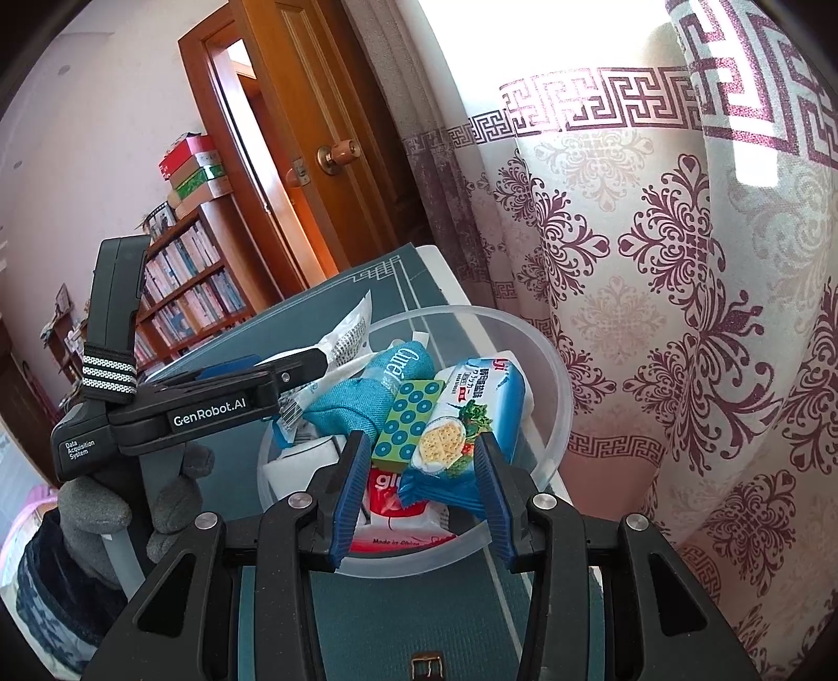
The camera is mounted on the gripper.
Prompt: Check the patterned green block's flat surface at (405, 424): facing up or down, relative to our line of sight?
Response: up

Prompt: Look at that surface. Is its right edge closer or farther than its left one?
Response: closer

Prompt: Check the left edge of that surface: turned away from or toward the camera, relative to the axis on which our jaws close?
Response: away from the camera

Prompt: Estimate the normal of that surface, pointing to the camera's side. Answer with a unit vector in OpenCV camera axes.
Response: (-0.30, -0.76, -0.58)

